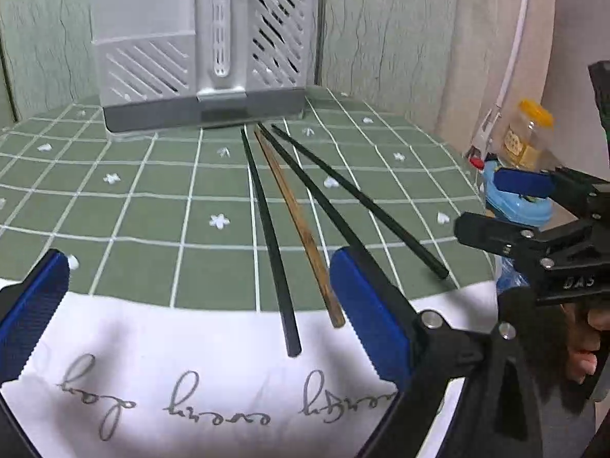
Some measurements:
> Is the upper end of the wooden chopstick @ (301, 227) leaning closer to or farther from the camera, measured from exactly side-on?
farther from the camera
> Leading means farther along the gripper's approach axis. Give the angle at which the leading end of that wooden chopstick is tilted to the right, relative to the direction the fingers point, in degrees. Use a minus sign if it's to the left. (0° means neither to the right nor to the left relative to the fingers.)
-3
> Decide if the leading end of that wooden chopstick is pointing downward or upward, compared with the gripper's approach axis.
upward
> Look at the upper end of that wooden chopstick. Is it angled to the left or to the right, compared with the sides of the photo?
to the left
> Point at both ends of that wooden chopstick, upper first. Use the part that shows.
(256, 128) and (341, 327)
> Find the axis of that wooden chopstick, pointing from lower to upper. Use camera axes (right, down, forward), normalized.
(-0.31, -0.69, 0.65)
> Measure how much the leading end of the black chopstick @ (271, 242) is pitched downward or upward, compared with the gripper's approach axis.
18 deg upward
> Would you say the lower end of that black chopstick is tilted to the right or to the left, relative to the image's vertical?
to the right
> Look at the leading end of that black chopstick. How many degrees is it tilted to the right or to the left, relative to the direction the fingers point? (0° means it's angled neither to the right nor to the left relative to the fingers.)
0 deg
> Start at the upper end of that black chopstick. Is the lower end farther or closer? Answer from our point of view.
closer
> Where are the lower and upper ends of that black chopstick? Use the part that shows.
(296, 356) and (241, 127)
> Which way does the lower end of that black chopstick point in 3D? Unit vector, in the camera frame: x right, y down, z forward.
(0.26, 0.70, -0.67)
